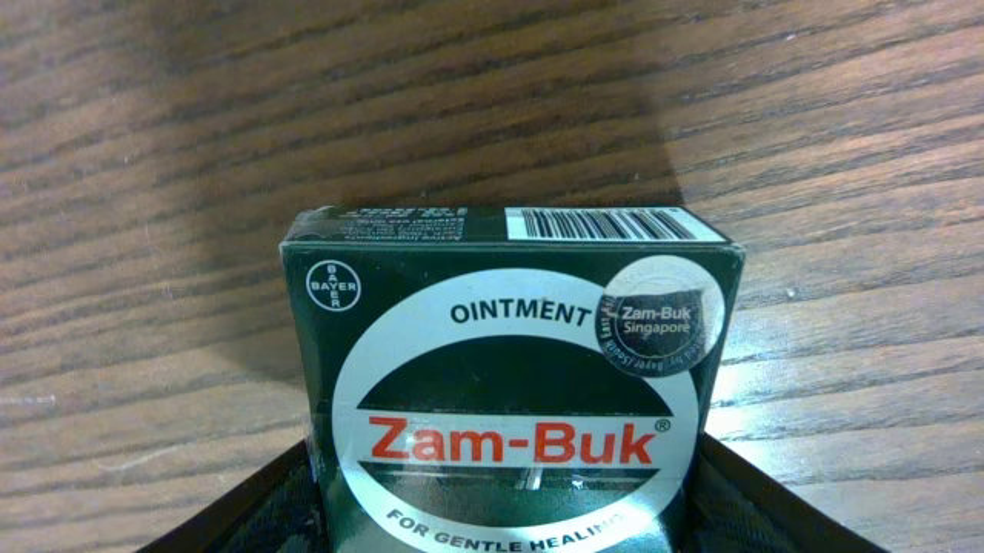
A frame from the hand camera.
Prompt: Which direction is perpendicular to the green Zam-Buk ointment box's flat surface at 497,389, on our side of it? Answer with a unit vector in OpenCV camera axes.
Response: [-0.01, 0.32, -0.95]

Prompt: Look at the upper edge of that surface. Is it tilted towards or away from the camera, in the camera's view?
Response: towards

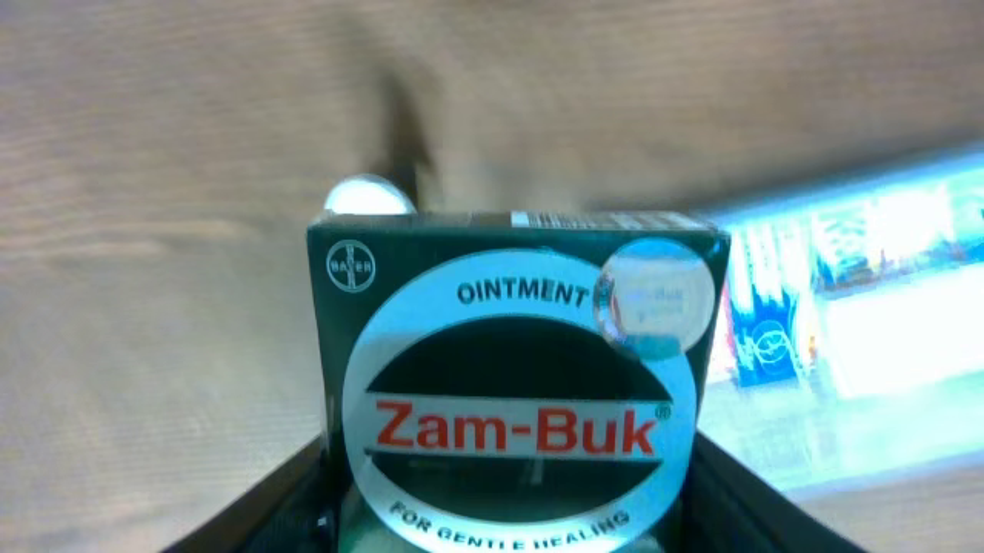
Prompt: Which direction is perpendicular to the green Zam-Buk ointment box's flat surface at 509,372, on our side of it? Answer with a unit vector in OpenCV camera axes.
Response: [-0.03, 0.22, -0.97]

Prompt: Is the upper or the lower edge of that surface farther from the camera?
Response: lower

